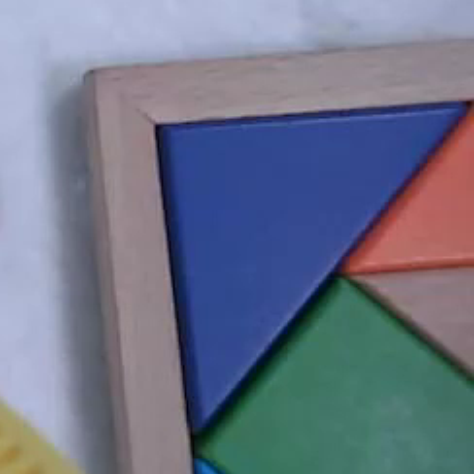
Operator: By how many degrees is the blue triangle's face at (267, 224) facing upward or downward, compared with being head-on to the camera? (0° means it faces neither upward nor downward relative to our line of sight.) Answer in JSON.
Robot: {"direction": "up", "degrees": 1}
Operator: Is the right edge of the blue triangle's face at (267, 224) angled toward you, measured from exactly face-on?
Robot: No
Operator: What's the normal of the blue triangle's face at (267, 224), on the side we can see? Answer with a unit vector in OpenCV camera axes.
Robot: x=0.34, y=-0.01, z=-0.94
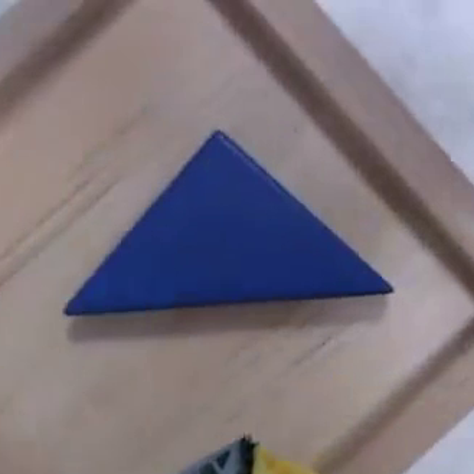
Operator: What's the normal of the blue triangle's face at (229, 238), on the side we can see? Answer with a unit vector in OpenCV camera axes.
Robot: x=-0.06, y=-0.14, z=-0.99
